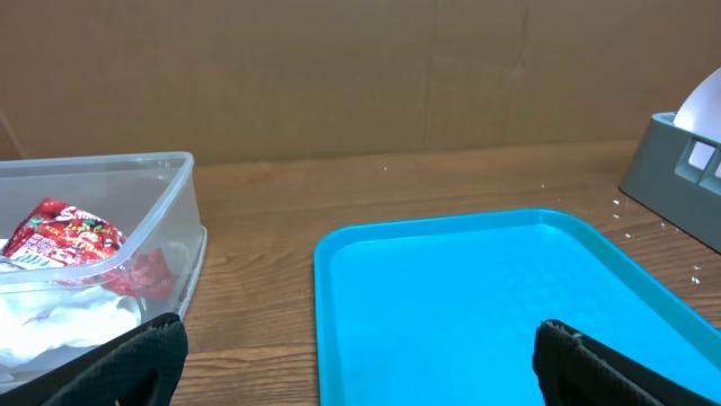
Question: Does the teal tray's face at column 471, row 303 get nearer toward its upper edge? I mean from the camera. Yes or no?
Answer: No

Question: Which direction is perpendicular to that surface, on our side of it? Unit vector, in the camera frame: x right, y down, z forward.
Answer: (-0.02, -0.86, -0.51)

